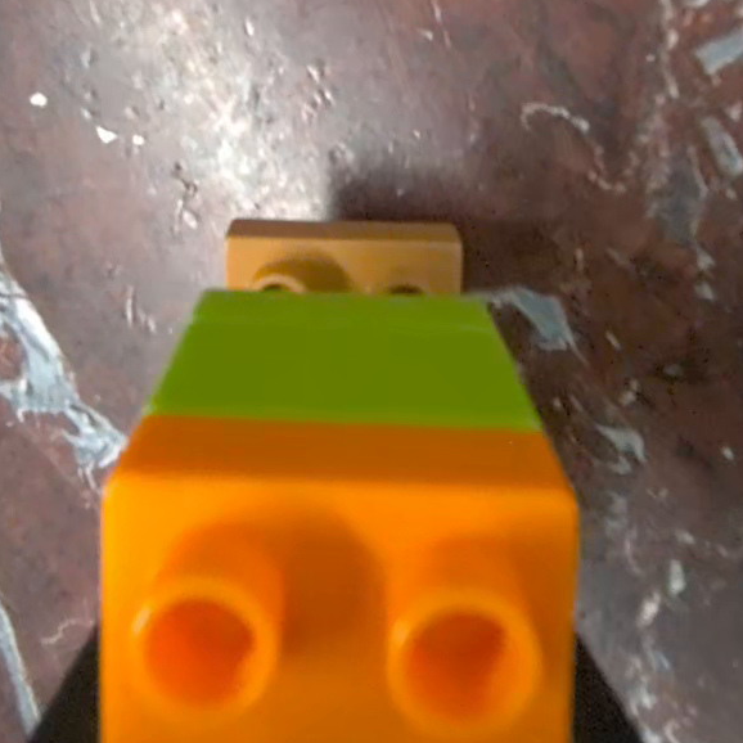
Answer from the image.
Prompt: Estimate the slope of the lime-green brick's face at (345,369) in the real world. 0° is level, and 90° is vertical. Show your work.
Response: Normal (right, down, forward): x=0.04, y=-0.92, z=-0.39
Up: x=-0.33, y=0.35, z=-0.88
Result: 89°

